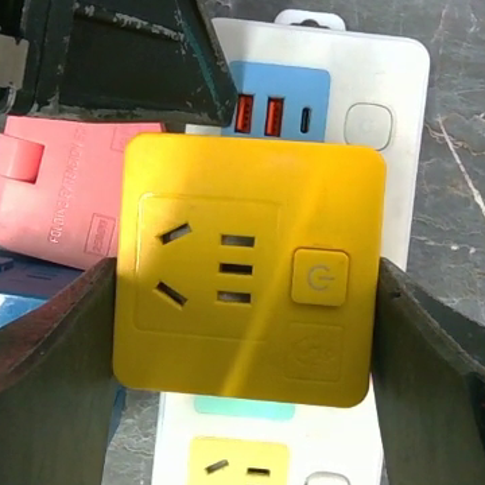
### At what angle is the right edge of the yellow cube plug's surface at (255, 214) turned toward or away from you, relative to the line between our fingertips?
4° toward

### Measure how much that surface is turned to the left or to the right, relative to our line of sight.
4° left

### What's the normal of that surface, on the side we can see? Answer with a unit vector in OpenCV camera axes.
(-0.08, 0.10, -0.99)

